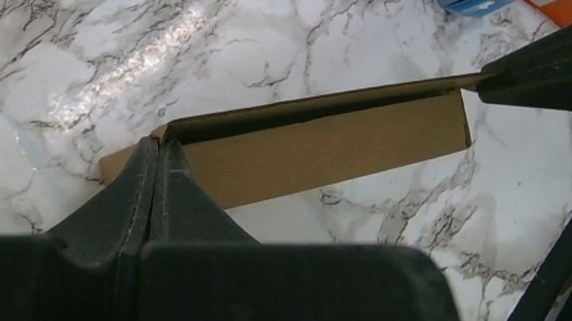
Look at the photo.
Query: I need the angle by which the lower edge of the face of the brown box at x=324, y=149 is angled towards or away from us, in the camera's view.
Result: away from us by 10 degrees
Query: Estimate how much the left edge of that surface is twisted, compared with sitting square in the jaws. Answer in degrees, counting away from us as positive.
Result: -22
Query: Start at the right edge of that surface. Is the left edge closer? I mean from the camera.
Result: yes
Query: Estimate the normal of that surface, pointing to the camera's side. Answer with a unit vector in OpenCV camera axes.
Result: (0.55, 0.16, -0.82)
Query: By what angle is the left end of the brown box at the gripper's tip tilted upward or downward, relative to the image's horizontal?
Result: downward by 12 degrees
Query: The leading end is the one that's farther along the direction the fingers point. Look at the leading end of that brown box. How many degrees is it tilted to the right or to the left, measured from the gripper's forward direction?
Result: to the right by 70 degrees
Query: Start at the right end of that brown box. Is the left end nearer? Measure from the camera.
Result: yes
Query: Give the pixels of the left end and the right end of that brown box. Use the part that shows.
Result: x=159, y=173 and x=493, y=105
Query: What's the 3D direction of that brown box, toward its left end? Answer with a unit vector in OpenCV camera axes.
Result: (-0.83, 0.19, -0.52)
